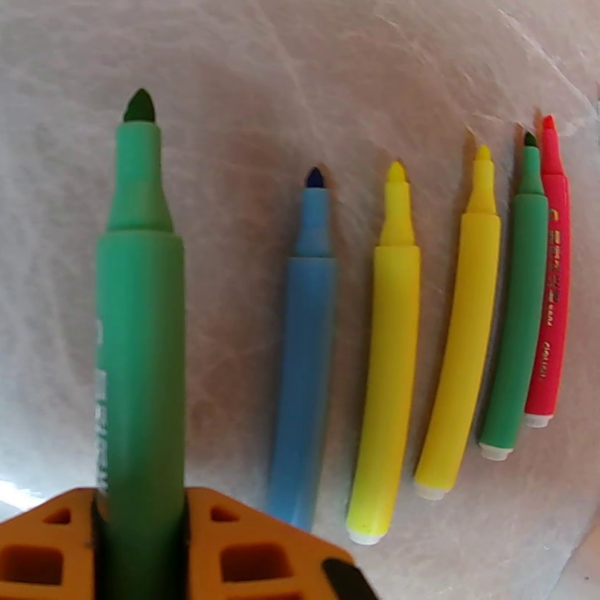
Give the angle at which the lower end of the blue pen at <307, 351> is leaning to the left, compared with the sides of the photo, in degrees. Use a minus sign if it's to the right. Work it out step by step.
Ends: lower <287, 529>; upper <309, 168>
Result: 3
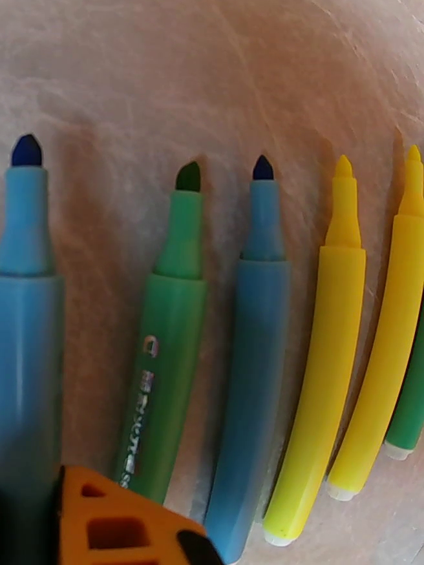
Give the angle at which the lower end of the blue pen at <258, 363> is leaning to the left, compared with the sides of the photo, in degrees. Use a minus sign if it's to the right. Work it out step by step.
Ends: lower <215, 562>; upper <260, 156>
Result: 6
